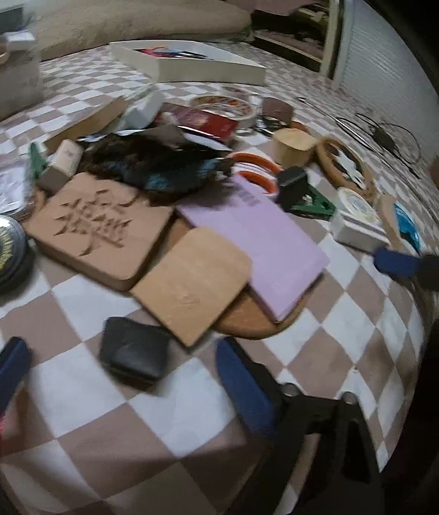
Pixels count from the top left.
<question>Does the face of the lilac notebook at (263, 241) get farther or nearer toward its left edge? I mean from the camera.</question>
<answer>Nearer.</answer>
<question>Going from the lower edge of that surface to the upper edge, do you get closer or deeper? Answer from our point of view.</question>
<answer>Deeper.</answer>
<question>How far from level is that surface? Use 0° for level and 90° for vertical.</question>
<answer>2 deg.</answer>
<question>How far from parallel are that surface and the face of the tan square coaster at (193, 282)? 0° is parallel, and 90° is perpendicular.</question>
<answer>12 deg.</answer>
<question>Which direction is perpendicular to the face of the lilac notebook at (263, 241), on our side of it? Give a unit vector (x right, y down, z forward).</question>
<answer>x=0.24, y=-0.55, z=-0.80</answer>
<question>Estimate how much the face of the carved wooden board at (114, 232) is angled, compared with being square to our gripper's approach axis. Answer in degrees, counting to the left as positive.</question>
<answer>4</answer>
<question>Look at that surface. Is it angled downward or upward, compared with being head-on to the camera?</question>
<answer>Upward.</answer>
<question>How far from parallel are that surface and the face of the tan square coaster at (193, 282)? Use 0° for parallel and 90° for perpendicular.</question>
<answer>15 deg.</answer>
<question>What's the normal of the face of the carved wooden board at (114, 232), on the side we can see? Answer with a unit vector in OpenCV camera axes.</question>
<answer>x=0.31, y=-0.52, z=-0.80</answer>
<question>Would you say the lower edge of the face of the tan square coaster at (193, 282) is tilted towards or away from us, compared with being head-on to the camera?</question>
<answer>Towards us.</answer>
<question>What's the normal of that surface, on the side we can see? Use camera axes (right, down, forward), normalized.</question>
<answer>x=0.10, y=-0.43, z=-0.90</answer>
